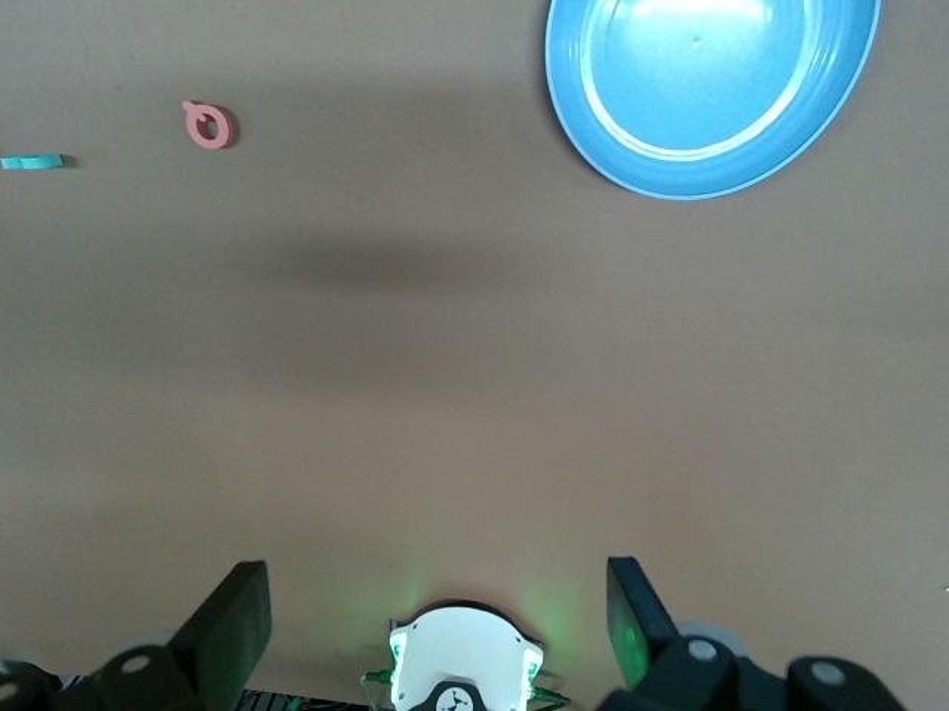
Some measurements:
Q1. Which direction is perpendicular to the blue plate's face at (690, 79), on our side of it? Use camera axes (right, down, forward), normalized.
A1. (-0.12, 0.44, -0.89)

